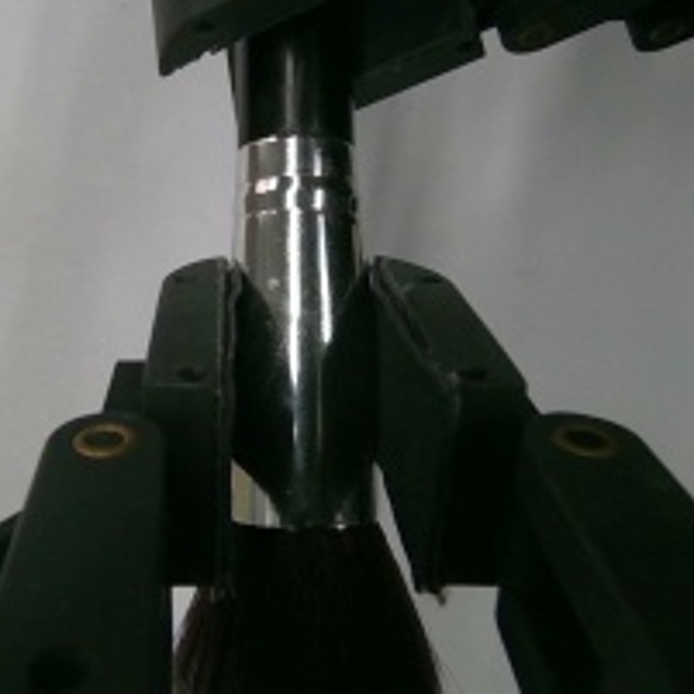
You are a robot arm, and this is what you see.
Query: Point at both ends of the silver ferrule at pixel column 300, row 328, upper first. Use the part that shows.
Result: column 299, row 136 and column 301, row 527
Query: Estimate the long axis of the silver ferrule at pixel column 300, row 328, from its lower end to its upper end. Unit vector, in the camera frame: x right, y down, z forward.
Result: (-0.01, -1.00, 0.01)
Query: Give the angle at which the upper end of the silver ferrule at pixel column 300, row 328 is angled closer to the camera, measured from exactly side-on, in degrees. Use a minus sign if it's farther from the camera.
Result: -2
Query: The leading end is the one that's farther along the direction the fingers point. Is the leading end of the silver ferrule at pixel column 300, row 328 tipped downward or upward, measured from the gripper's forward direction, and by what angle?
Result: 67 deg upward
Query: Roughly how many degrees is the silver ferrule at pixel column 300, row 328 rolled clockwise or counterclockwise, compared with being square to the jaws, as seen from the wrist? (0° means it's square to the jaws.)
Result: 0 deg
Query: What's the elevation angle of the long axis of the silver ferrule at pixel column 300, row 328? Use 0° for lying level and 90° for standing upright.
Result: 2 deg
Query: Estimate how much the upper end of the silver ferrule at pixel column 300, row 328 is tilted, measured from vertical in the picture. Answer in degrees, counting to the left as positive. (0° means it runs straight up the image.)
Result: 0
